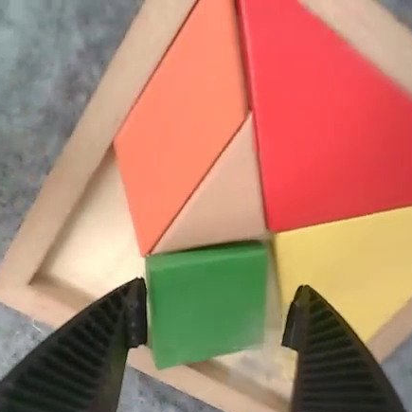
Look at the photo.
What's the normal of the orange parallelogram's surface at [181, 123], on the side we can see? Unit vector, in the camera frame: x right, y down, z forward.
[0.02, 0.32, -0.95]
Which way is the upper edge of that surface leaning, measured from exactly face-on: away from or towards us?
Towards
